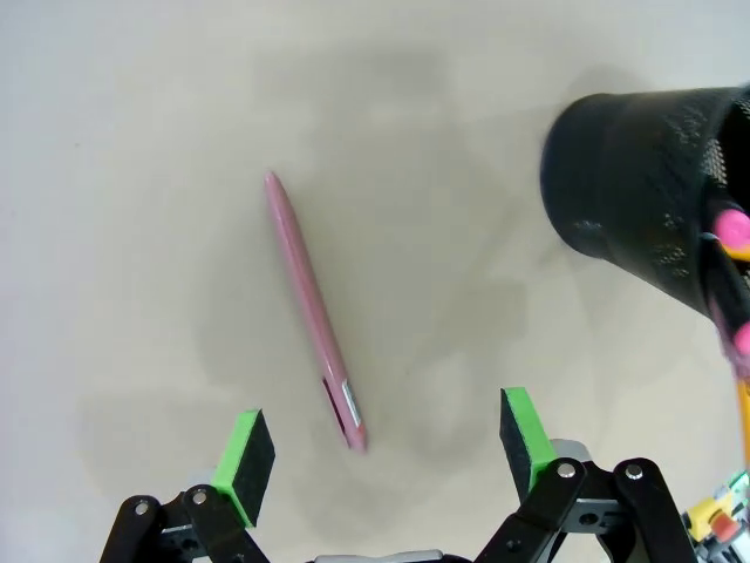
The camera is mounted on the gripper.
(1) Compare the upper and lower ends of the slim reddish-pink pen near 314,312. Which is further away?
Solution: The lower end.
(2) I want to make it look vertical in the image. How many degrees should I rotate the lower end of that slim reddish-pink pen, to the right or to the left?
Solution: Turn it to the left by 18°.
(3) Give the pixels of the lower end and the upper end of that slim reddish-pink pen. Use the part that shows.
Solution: 360,451 and 272,171
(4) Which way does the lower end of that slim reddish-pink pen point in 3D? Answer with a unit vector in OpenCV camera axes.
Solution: x=0.24, y=0.92, z=0.30
